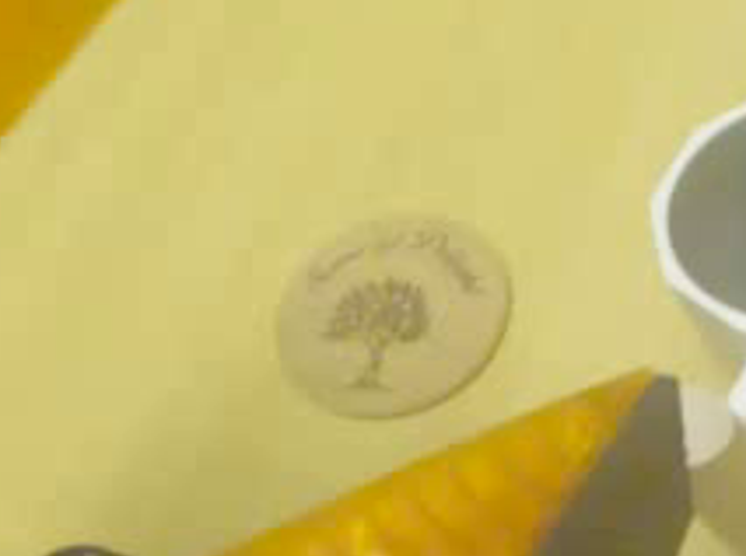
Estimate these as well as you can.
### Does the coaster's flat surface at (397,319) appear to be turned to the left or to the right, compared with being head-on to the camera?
left

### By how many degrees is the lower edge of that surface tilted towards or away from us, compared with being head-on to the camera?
35 deg towards

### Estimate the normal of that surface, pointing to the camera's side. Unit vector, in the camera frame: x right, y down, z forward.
x=-0.45, y=-0.55, z=-0.71

